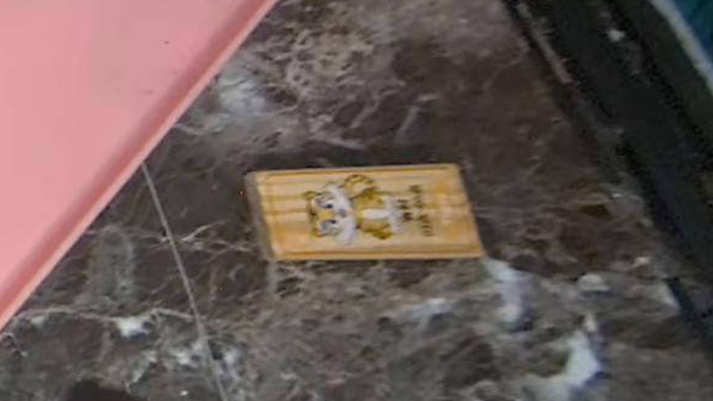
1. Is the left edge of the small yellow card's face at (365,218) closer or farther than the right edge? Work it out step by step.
Normal (right, down, forward): x=0.33, y=-0.10, z=-0.94
Result: Closer.
